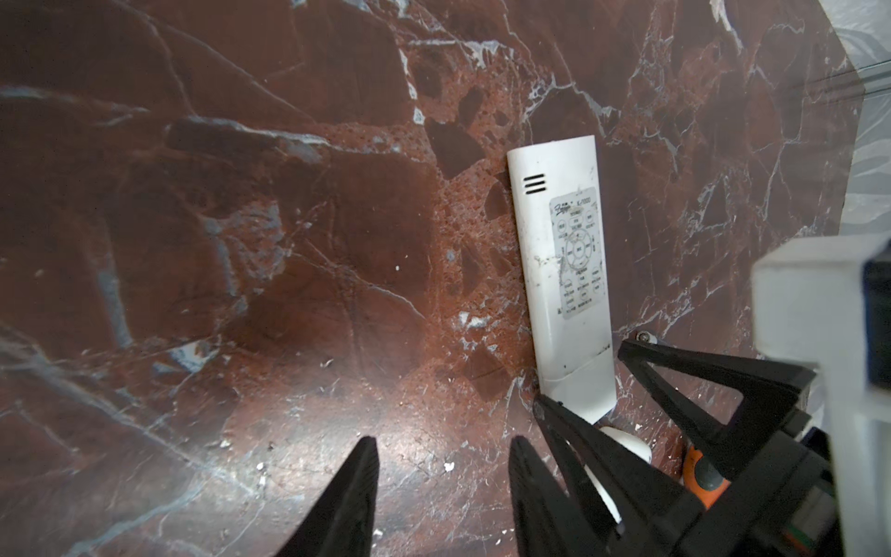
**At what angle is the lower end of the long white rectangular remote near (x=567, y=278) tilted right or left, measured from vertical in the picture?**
5° right

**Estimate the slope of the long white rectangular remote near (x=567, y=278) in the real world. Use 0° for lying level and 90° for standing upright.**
0°

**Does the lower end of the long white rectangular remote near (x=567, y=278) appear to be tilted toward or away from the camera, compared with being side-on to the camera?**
away from the camera

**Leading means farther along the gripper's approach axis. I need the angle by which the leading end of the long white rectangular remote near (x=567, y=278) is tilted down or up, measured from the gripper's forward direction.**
75° up

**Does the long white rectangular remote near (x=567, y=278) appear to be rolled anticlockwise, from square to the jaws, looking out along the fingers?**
yes

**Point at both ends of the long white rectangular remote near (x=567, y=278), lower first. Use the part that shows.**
(x=580, y=422) and (x=554, y=138)

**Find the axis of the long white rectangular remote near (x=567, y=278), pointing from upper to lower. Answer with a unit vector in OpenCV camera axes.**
[0.17, 0.96, 0.21]

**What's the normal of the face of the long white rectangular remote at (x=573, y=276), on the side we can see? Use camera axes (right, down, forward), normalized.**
[0.47, 0.11, -0.88]

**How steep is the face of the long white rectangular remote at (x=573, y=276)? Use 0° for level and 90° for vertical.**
1°

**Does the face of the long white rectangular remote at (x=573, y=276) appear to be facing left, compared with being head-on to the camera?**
no

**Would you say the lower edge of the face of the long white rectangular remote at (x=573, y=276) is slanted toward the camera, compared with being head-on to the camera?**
no

